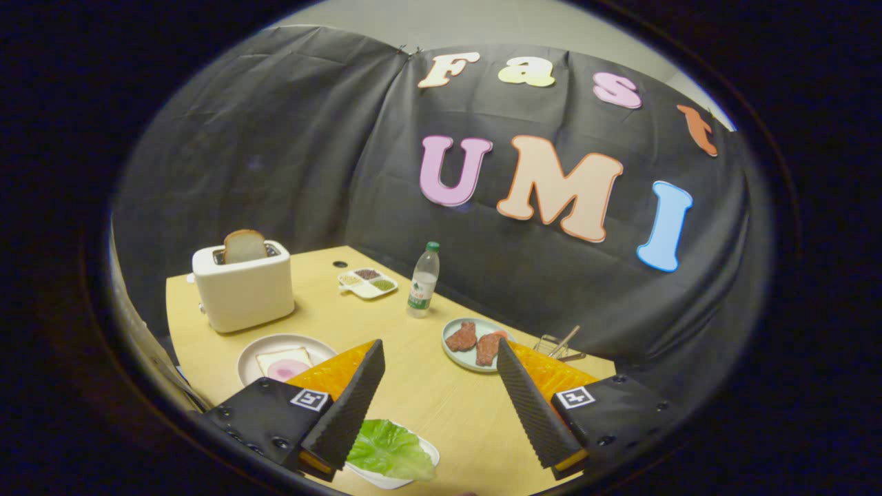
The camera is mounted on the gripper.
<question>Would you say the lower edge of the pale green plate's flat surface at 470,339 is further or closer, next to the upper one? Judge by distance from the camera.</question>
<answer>Closer</answer>
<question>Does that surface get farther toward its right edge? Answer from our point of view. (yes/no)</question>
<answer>Yes</answer>
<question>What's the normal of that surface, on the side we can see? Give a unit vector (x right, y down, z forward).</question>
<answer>(0.14, -0.93, -0.33)</answer>
